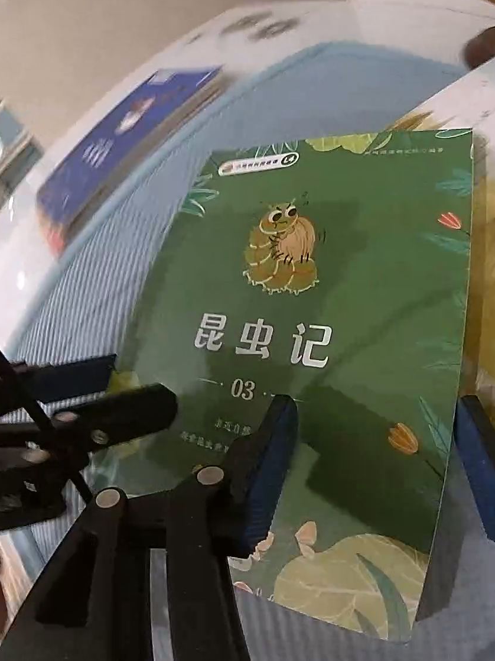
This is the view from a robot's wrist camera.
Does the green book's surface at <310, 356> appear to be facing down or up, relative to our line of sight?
up

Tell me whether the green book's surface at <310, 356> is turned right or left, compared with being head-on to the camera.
left

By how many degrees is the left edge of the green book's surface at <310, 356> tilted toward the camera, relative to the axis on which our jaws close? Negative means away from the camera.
-12

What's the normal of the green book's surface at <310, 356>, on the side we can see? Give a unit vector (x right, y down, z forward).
[-0.50, -0.37, -0.78]

